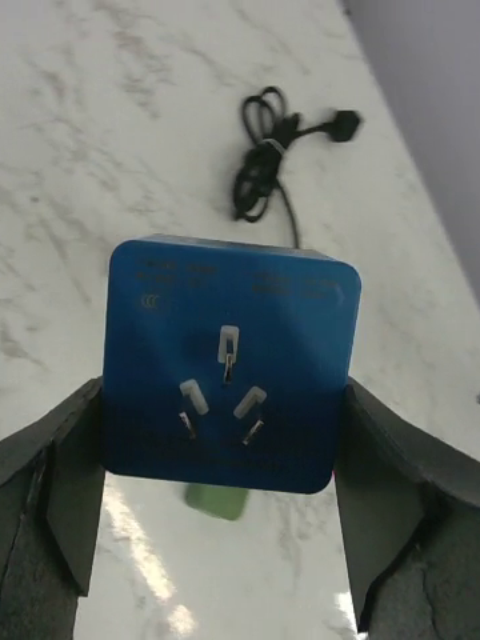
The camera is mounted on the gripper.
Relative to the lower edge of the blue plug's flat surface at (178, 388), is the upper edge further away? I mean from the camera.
No
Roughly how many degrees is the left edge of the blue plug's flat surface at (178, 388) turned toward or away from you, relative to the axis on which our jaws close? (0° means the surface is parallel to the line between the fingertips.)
1° toward
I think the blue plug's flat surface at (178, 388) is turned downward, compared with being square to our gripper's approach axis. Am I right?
No
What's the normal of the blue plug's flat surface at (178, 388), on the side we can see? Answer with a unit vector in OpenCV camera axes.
[0.04, 0.14, -0.99]
